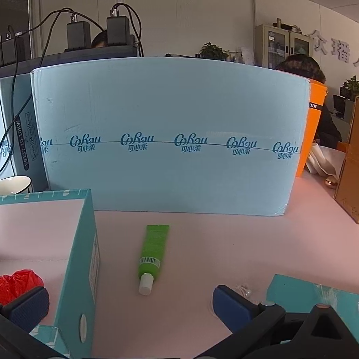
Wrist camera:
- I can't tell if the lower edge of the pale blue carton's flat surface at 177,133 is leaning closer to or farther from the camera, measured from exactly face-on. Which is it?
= farther from the camera
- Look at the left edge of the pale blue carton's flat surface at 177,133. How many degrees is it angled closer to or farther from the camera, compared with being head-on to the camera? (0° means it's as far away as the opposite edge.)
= closer to the camera by 4 degrees
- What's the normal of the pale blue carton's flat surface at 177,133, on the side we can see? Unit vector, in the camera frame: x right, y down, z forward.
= [0.07, 0.41, -0.91]
